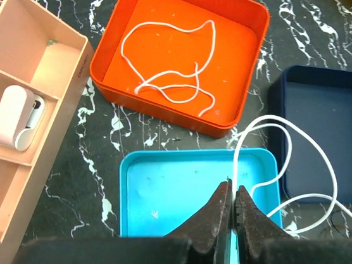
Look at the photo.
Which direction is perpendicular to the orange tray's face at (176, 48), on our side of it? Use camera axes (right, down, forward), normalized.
[0.01, -0.24, -0.97]

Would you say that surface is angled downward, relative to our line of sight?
no

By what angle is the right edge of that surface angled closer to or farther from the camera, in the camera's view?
2 degrees farther

